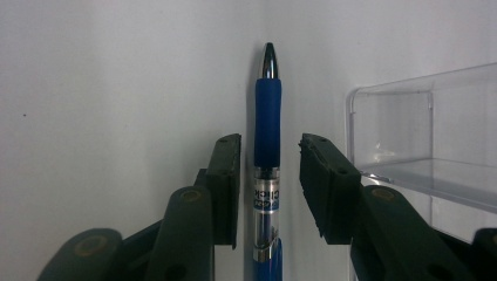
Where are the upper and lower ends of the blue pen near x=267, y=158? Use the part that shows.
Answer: x=269, y=42 and x=265, y=280
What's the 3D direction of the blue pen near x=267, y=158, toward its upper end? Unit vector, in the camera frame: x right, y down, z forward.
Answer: [0.01, -1.00, -0.05]
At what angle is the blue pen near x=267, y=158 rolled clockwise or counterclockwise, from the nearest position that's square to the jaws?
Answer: 0 degrees.
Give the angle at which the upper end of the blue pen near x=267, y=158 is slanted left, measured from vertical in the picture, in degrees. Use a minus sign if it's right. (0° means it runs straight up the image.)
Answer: -1
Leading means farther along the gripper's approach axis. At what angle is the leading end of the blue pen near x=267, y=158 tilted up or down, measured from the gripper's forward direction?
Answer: Up by 75 degrees.
